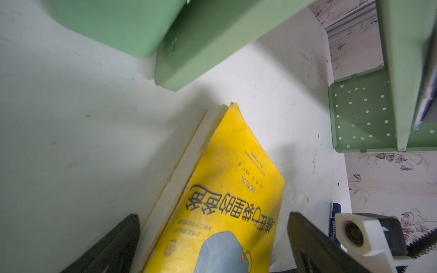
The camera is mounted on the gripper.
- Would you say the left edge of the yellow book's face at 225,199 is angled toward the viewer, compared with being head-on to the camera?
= yes
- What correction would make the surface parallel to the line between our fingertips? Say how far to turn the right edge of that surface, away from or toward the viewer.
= turn it toward the viewer by 42°
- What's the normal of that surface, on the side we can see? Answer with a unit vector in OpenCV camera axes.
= (0.69, -0.10, -0.72)
